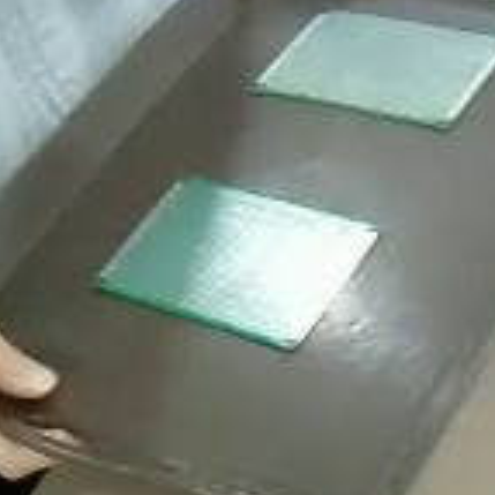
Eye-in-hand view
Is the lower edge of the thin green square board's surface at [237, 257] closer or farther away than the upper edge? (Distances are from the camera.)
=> Closer.
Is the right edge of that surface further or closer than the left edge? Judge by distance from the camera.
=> Closer.
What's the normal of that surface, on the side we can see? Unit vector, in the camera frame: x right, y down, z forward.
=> x=-0.25, y=-0.69, z=-0.68
